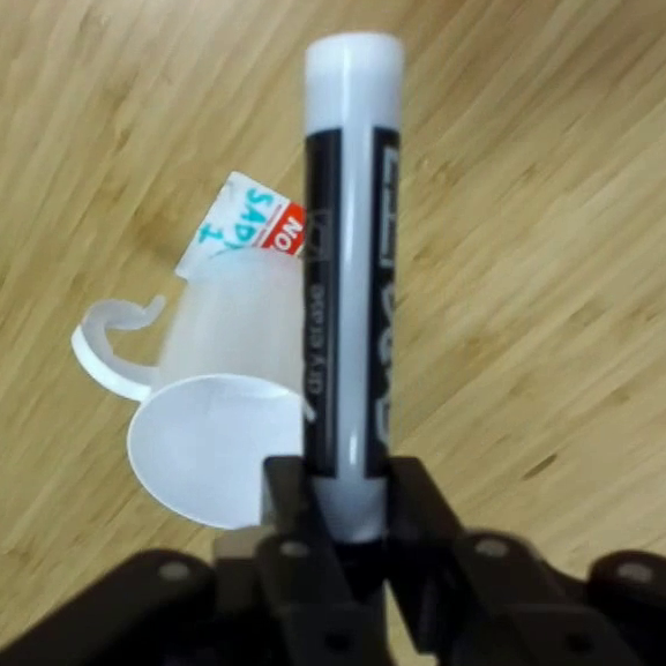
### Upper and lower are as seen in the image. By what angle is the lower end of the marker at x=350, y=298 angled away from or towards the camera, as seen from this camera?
0 deg

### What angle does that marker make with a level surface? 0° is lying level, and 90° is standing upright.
35 deg

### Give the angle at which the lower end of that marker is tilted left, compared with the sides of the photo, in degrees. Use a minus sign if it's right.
1

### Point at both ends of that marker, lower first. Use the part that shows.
x=345, y=543 and x=356, y=33

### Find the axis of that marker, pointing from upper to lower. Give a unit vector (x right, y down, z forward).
x=-0.01, y=1.00, z=0.05

